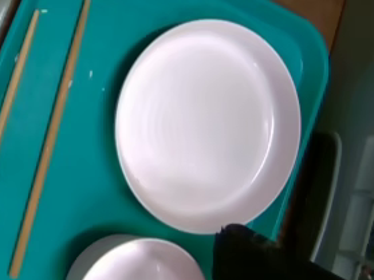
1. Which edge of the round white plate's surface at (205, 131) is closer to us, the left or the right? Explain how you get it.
Normal (right, down, forward): (0.57, 0.10, -0.82)
Result: Left
